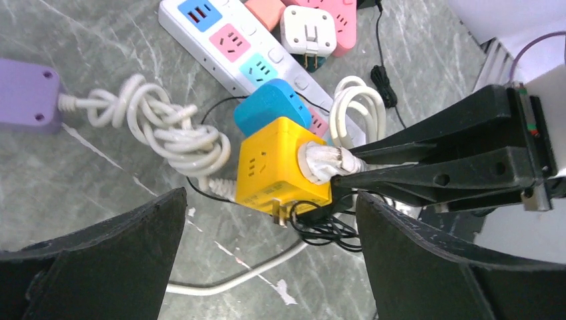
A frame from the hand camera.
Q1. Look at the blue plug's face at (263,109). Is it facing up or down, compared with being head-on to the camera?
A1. down

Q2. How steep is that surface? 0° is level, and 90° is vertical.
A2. 62 deg

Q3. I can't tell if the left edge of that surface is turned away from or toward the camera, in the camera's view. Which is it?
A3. away from the camera

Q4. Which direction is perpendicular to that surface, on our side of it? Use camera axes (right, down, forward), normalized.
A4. x=-0.39, y=0.44, z=-0.81

